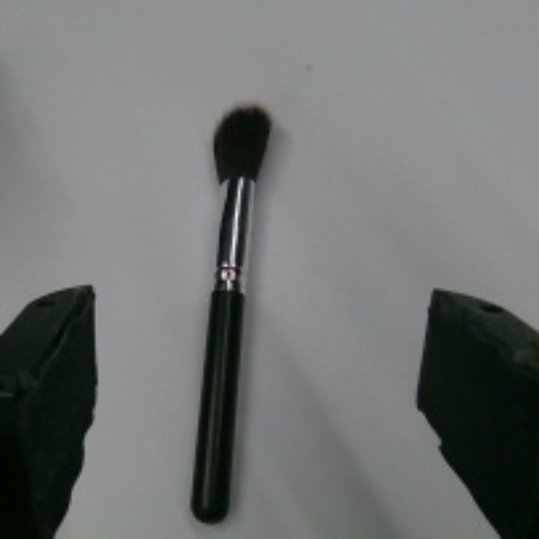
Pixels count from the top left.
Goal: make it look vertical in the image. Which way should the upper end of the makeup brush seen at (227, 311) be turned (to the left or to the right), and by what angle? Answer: Turn it 5° to the left
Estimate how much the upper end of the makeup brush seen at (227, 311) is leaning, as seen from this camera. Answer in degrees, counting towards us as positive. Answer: -23
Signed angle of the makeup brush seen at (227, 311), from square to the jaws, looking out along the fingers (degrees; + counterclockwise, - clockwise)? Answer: -7
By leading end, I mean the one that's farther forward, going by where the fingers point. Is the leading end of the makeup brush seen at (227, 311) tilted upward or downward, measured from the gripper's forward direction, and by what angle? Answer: 49° upward
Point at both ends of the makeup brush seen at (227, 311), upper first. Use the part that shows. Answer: (244, 105) and (208, 522)
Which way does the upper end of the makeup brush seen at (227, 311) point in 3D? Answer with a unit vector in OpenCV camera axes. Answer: [0.05, -0.91, 0.41]
